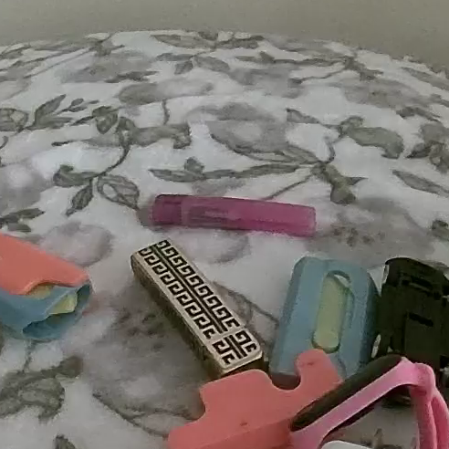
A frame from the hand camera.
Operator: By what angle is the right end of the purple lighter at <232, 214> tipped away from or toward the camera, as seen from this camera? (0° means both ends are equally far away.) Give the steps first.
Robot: Ends: right <317, 223>; left <147, 210>
Axis, left to right (right, down, forward): x=1.00, y=0.06, z=-0.03
Result: 1° toward the camera.
